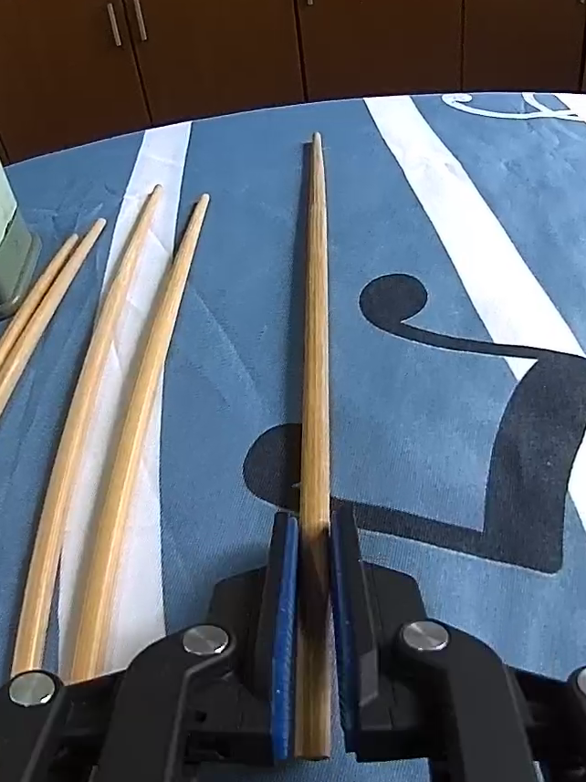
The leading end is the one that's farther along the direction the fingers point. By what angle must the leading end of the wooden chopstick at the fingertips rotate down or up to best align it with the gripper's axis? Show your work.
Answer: Ends: upper (x=317, y=133); lower (x=313, y=758)
Axis, lower to upper (right, down, forward): [0.03, -0.76, 0.65]
Fingers: [0.04, -0.26, 0.96]
Result: Turn it down by 34 deg.
